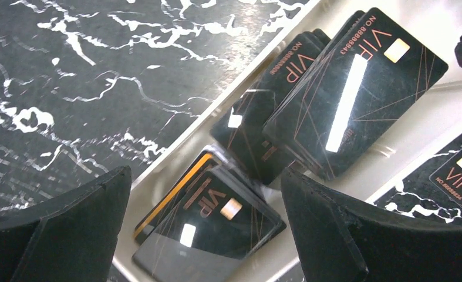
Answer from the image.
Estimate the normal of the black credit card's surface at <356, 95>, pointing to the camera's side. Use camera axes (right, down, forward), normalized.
[-0.09, 0.12, -0.99]
